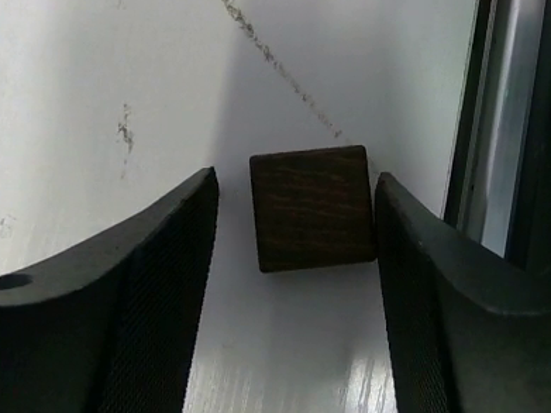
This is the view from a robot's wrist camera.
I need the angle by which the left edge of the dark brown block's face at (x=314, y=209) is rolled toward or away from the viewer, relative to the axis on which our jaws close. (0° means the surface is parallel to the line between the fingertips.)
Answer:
1 degree toward the viewer
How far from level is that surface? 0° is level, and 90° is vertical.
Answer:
2 degrees
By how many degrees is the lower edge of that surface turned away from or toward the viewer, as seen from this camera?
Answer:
4 degrees away from the viewer
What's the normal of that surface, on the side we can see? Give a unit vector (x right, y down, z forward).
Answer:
(-0.06, 0.07, -1.00)
